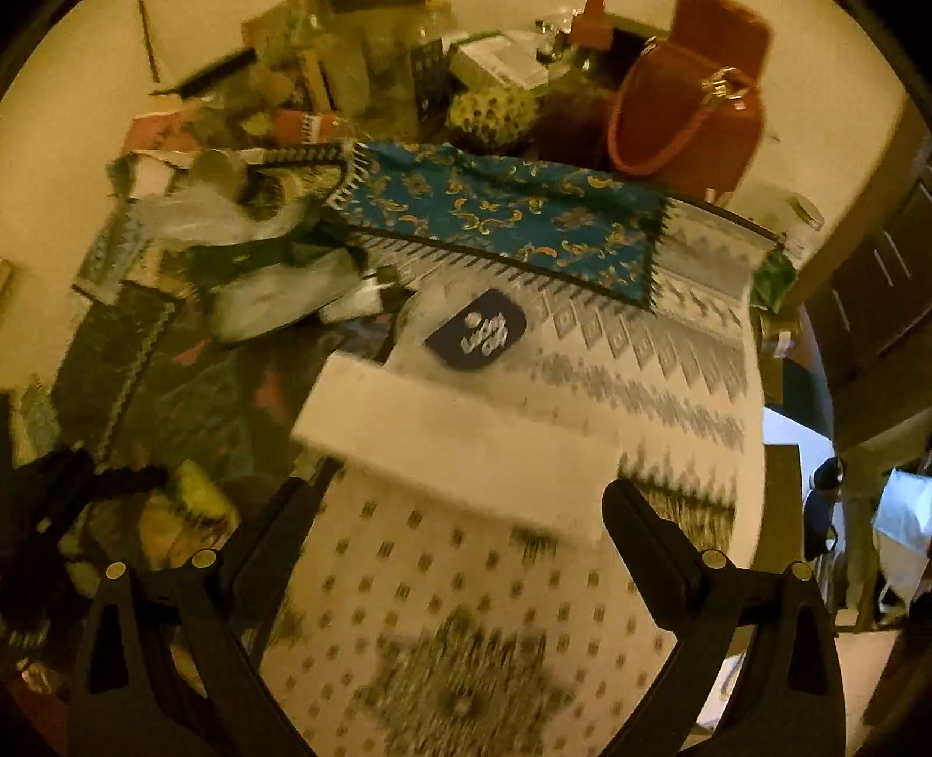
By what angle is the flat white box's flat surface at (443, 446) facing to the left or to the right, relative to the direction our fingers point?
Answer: 1 degree to the left
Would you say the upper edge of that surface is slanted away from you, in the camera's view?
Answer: yes
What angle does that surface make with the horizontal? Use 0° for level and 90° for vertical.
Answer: 1 degree
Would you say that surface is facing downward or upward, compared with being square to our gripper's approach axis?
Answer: upward
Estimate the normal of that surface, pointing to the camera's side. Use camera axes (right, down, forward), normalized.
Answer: [0.01, -0.40, -0.91]
